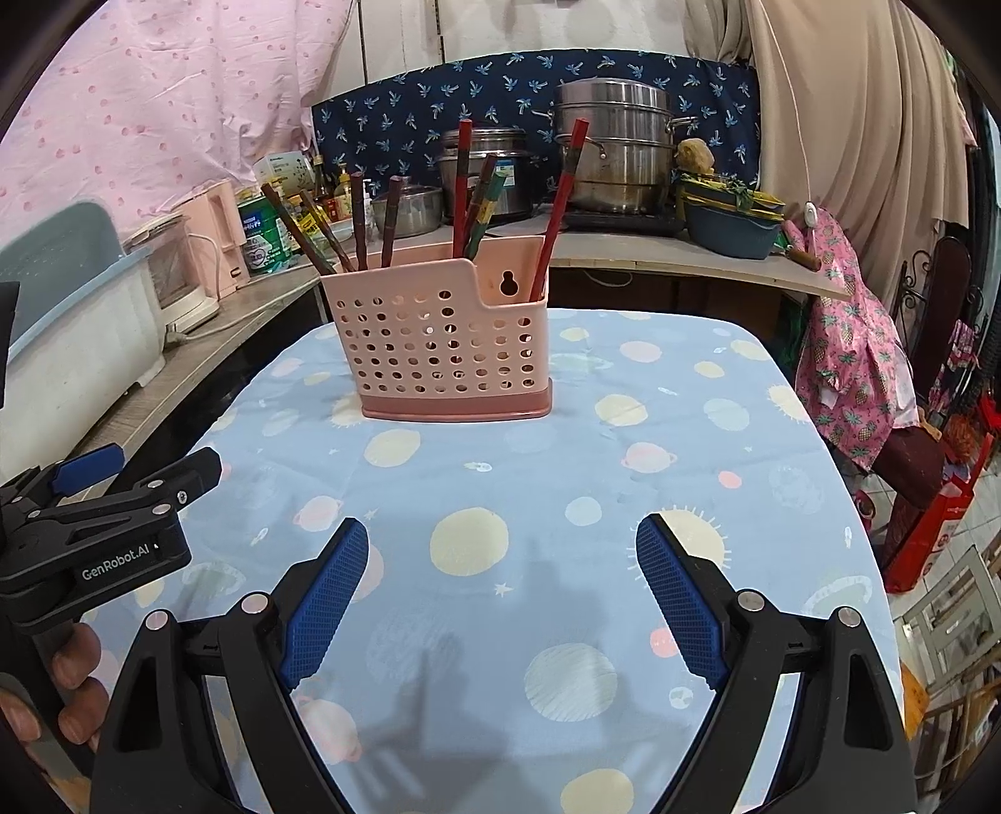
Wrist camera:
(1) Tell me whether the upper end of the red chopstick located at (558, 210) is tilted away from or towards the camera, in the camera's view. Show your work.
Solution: Ends: upper (583, 119); lower (532, 302)
Axis, lower to upper (right, down, forward): x=0.17, y=-0.65, z=-0.74
Result: Towards the camera.
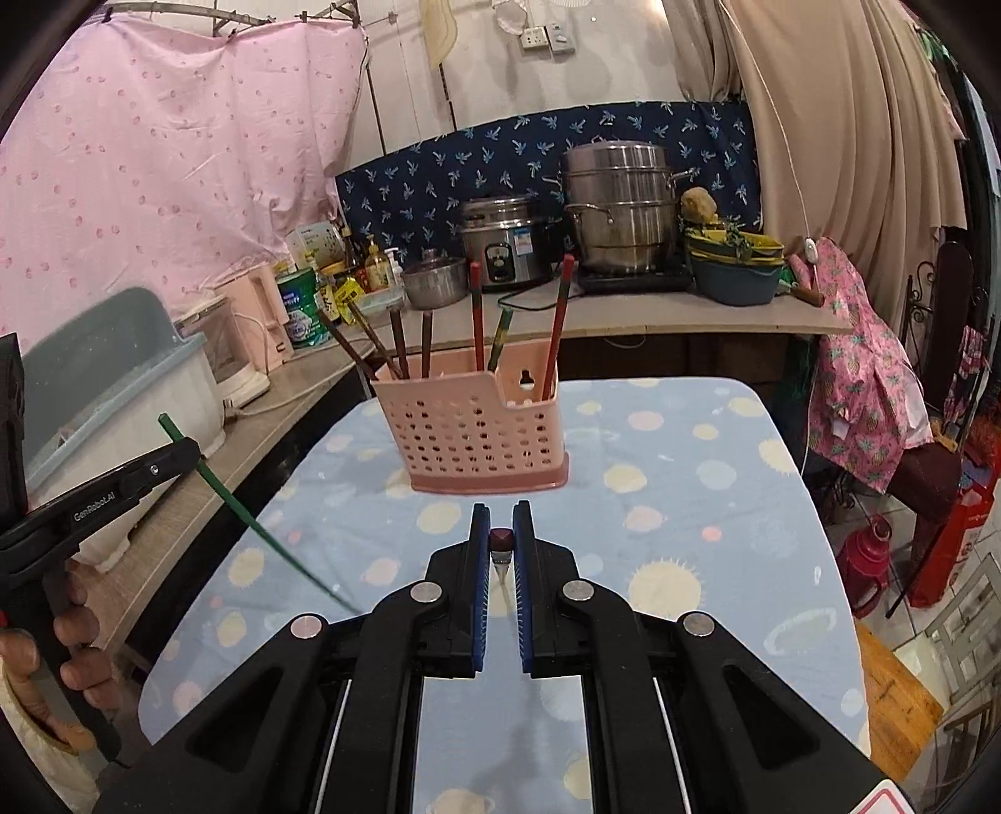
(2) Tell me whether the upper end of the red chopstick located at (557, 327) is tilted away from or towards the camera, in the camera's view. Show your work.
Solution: Ends: upper (569, 254); lower (544, 401)
Axis, lower to upper (right, down, forward): x=0.05, y=-0.71, z=-0.70
Result: Towards the camera.
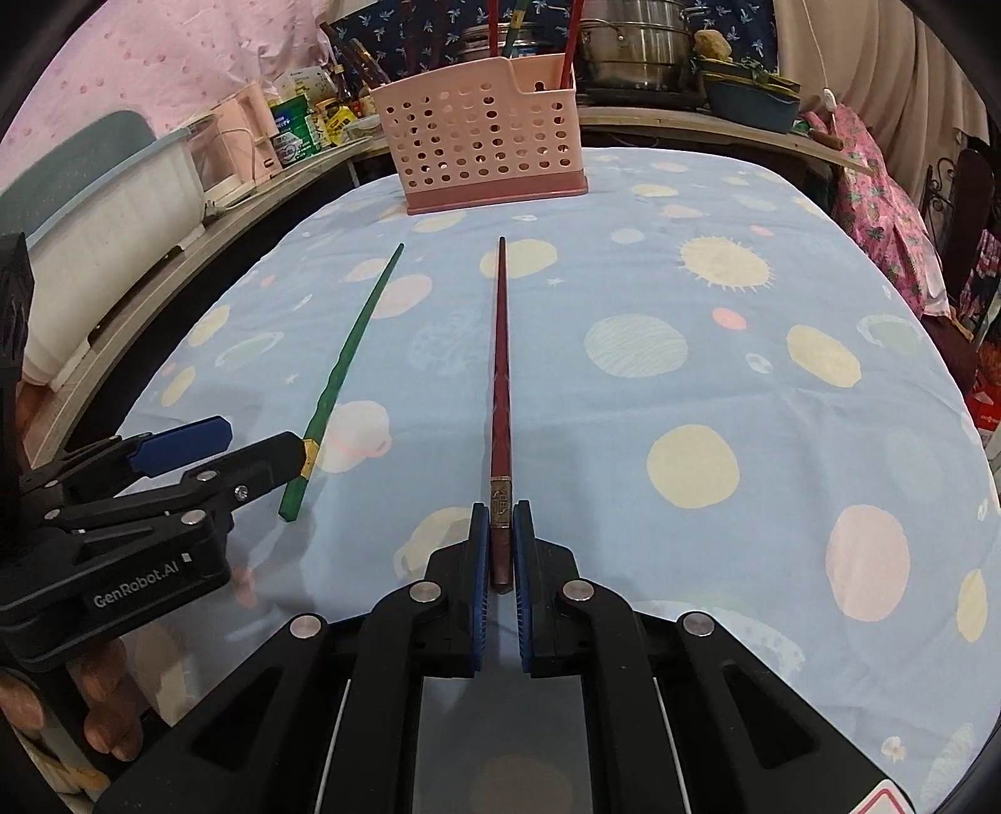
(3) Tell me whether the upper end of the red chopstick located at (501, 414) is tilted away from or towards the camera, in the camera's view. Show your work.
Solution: Ends: upper (502, 236); lower (500, 592)
Axis, lower to upper (right, down, forward): x=0.00, y=-0.74, z=0.67
Result: Away from the camera.
